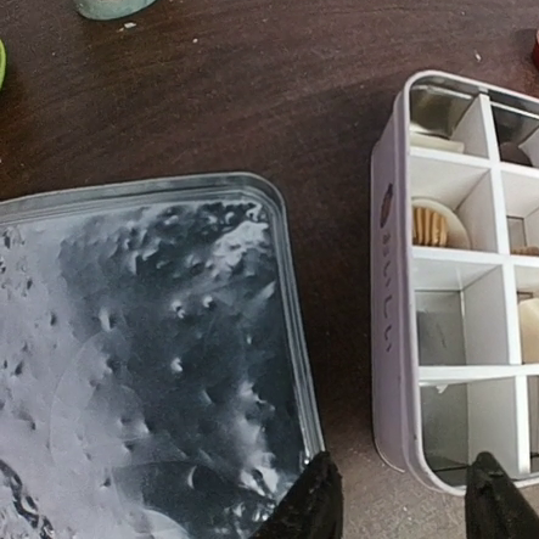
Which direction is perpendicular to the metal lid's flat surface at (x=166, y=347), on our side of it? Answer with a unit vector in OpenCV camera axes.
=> [-0.01, -0.28, -0.96]
